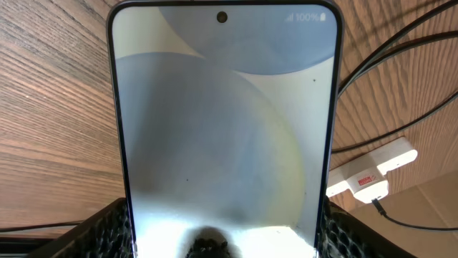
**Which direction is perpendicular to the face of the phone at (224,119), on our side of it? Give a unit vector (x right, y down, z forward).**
x=-0.05, y=0.31, z=-0.95

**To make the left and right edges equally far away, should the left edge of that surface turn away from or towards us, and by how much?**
Turn it 4 deg towards us.

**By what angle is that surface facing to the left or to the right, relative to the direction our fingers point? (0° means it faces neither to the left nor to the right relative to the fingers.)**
2 deg left.

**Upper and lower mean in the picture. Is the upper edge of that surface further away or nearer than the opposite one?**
Nearer.

